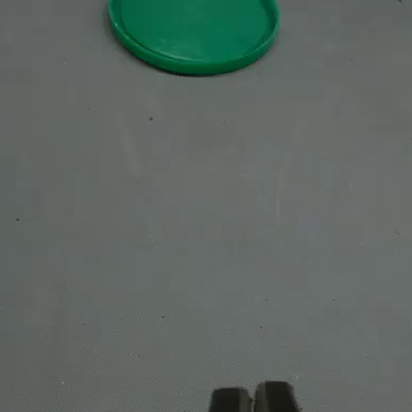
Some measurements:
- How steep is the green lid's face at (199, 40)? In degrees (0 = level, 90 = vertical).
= 0 degrees
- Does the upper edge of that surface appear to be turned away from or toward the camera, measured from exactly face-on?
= Away
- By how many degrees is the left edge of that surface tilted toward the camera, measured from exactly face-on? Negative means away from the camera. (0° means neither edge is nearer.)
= 7
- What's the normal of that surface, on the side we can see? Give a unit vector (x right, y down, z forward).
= x=0.08, y=-0.63, z=-0.77
